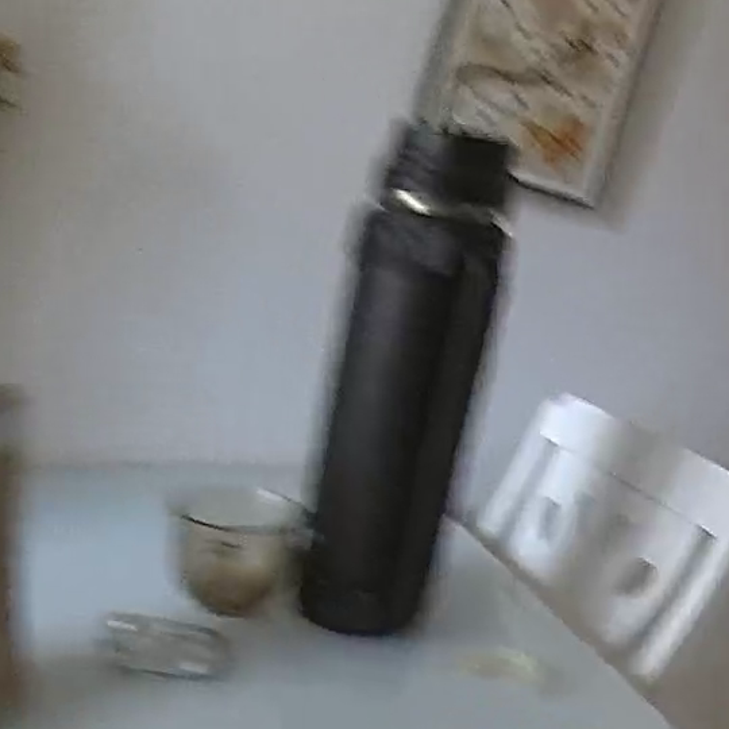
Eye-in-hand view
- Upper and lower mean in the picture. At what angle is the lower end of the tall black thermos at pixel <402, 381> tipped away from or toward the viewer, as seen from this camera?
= Away by 8°
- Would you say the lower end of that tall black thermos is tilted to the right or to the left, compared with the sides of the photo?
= Left
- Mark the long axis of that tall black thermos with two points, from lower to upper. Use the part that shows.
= <351, 636> and <464, 131>
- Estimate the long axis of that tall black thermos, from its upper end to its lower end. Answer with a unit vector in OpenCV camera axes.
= (-0.18, 0.98, 0.11)
